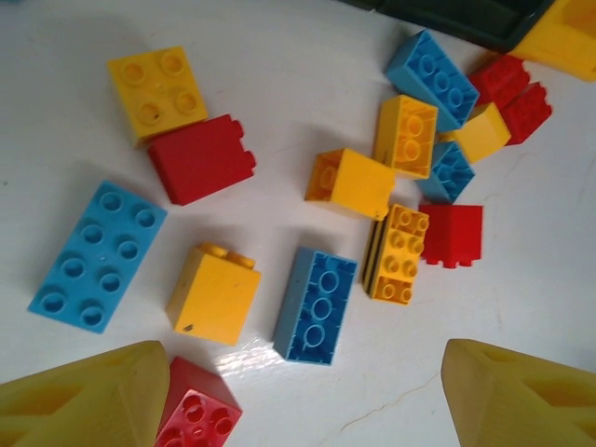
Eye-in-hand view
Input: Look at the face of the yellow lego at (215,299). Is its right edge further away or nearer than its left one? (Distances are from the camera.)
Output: Further away
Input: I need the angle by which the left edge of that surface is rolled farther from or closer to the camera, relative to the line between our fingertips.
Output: 28° closer to the camera
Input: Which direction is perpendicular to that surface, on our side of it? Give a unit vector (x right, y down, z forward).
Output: (0.45, 0.05, -0.89)
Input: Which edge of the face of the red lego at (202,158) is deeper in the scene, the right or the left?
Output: The right edge
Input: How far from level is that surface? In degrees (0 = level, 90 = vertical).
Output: 1°
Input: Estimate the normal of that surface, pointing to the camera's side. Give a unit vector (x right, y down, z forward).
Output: (0.44, 0.08, -0.89)
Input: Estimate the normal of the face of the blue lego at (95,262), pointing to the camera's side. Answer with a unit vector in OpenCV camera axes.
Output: (0.47, 0.05, -0.88)
